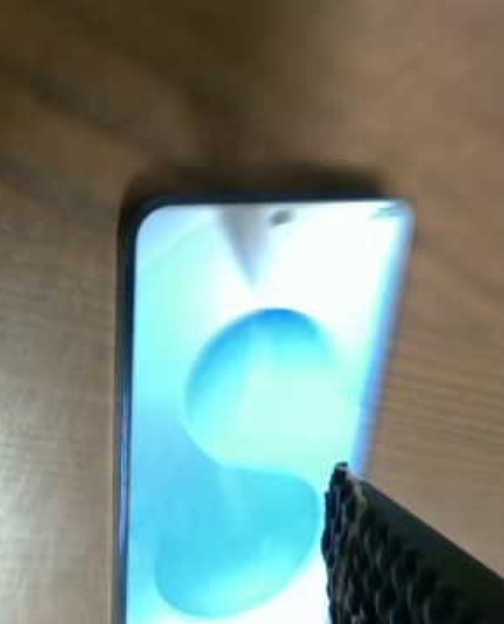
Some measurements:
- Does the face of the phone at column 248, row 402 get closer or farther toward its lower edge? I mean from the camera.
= Farther
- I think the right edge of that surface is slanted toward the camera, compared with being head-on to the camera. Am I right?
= No
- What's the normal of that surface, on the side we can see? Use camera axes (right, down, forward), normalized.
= x=0.47, y=0.32, z=-0.82
